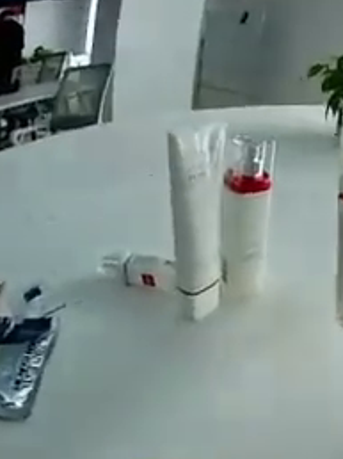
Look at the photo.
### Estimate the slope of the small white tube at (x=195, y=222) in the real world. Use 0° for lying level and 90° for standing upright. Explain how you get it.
Ends: upper (x=195, y=125); lower (x=202, y=319)
Axis, lower to upper (right, down, forward): [-0.09, -0.88, -0.47]
Up: [-0.05, -0.88, -0.47]
Result: 88 degrees.

